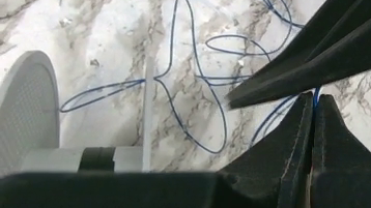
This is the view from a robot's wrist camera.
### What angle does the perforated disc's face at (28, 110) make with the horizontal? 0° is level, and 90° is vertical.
90 degrees

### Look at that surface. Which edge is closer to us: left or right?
Left

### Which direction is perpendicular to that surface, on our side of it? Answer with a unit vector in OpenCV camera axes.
(1.00, 0.03, 0.09)

